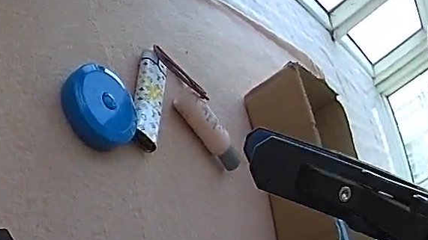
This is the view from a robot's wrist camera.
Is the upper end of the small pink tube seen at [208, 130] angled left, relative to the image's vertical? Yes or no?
Yes.
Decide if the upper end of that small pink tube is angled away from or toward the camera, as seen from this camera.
Toward the camera.
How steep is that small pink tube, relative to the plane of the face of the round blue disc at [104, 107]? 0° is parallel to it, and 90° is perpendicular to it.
1°.
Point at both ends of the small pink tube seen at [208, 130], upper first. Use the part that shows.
[178, 94] and [237, 167]
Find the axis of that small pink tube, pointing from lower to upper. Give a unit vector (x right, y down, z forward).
[-0.59, -0.67, -0.46]
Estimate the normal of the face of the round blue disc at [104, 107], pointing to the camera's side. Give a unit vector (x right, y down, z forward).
[0.81, -0.37, -0.46]
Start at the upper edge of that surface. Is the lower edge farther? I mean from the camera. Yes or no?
No.
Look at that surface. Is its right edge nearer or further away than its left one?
Further away.
